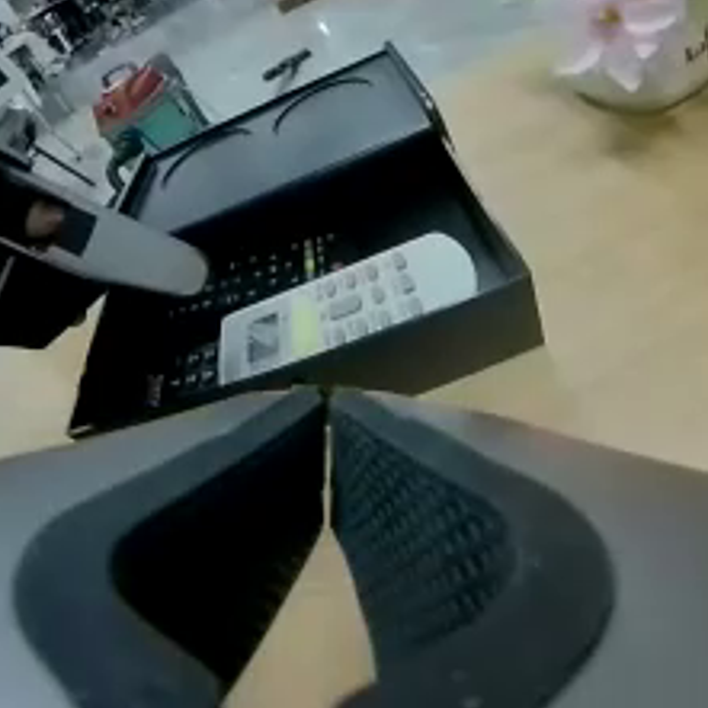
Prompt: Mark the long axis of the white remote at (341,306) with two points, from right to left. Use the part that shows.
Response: (469,253) and (210,354)

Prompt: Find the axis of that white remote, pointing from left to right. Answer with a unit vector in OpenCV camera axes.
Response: [0.92, -0.34, -0.21]

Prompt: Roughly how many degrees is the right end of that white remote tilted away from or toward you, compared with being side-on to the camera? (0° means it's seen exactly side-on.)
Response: Toward by 13°

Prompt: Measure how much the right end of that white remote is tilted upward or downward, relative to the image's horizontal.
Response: Up by 21°

